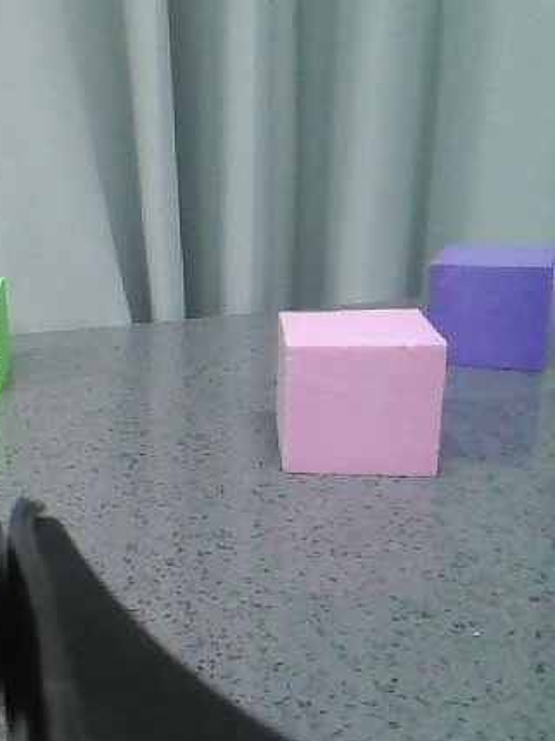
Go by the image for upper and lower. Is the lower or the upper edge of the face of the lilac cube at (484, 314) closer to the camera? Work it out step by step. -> Normal (right, down, forward): [-0.30, 0.30, -0.91]
Result: The upper edge.
